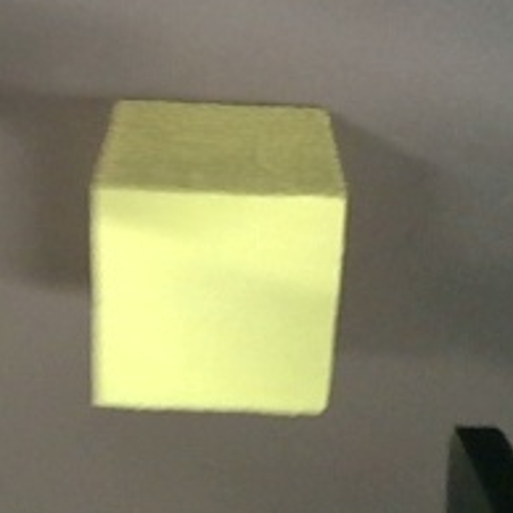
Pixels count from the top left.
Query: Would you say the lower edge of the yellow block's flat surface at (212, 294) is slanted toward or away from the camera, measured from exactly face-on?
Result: away
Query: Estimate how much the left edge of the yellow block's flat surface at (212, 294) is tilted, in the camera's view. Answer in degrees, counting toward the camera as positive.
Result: 0
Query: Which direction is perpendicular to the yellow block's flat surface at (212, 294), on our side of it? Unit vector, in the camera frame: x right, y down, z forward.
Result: [0.03, 0.49, -0.87]
